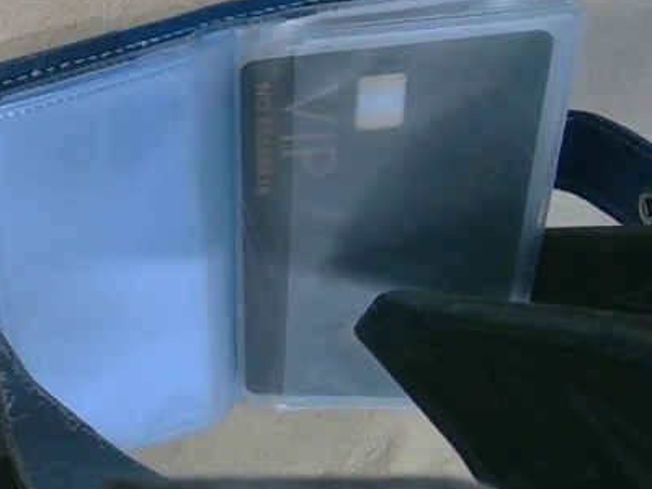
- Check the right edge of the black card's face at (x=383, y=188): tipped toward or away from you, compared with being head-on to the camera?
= away
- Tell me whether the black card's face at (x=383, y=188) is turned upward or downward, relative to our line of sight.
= down
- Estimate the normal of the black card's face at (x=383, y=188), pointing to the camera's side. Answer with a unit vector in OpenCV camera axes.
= x=0.21, y=0.44, z=-0.87
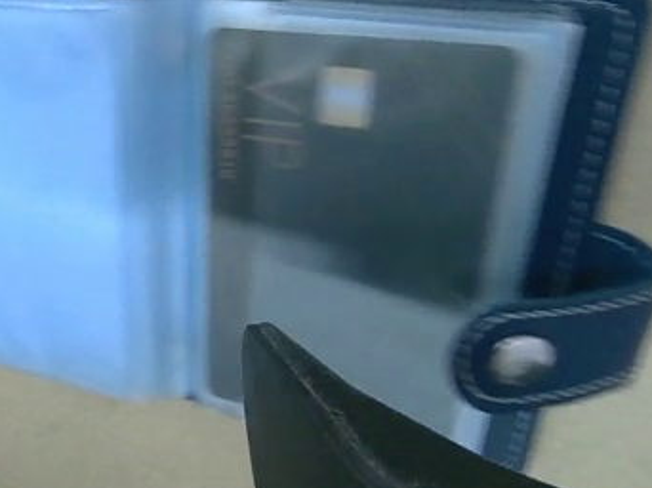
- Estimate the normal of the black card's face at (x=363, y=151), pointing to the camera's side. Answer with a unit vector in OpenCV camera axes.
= x=-0.22, y=0.45, z=-0.87
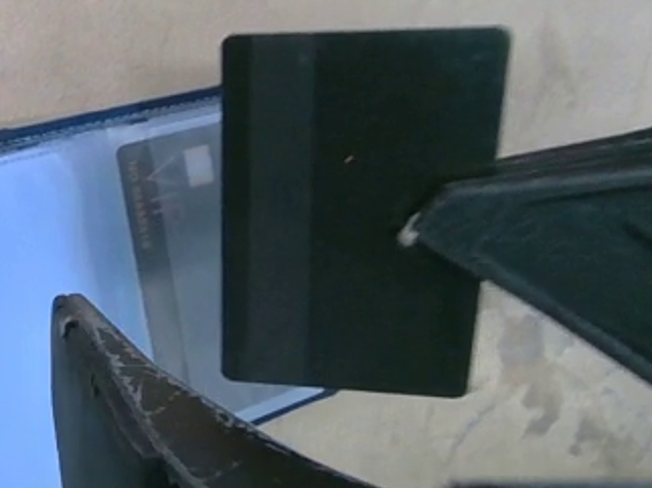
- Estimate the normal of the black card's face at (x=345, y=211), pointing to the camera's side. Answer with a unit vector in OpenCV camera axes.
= x=0.06, y=0.41, z=-0.91
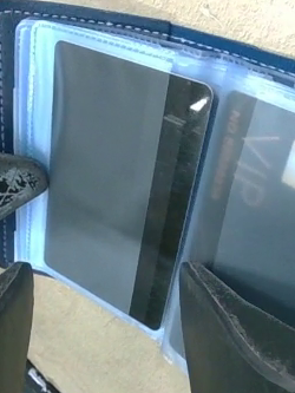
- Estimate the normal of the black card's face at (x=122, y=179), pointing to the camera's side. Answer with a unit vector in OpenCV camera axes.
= x=-0.61, y=0.32, z=-0.73
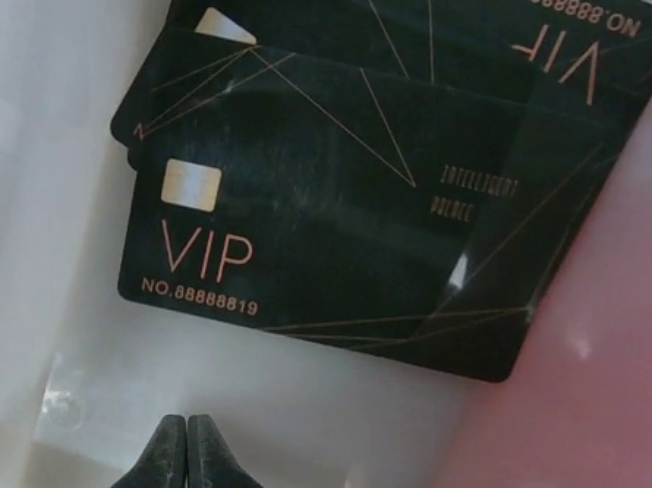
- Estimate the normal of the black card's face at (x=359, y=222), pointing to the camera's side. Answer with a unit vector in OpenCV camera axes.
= x=0.14, y=0.15, z=-0.98
